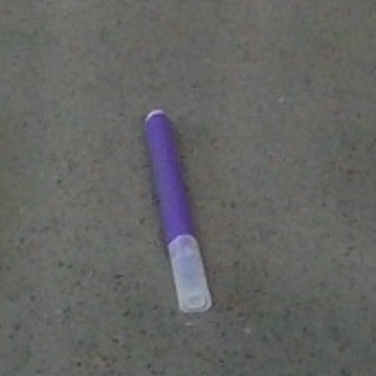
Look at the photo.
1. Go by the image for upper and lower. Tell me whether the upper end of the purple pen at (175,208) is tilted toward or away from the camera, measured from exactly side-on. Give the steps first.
Ends: upper (154,110); lower (196,311)
Axis, lower to upper (right, down, forward): x=-0.16, y=-0.74, z=0.65
Result: away from the camera
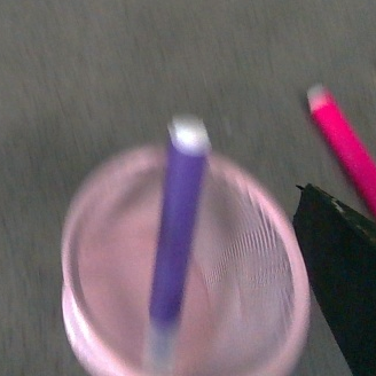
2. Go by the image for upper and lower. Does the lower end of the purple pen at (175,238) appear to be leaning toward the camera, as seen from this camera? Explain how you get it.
Ends: lower (155,373); upper (192,116)
Axis, upper to lower (right, down, forward): x=-0.14, y=0.90, z=0.41
Result: no
